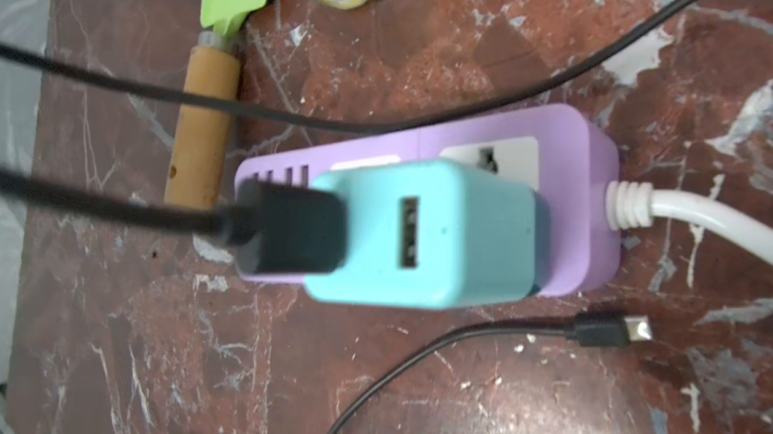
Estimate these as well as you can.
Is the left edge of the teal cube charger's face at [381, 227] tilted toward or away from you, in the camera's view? Away.
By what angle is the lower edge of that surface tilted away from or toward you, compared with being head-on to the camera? Toward by 5 degrees.
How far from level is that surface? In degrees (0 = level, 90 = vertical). 5 degrees.
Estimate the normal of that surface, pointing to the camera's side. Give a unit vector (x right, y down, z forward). [-0.63, -0.09, -0.77]
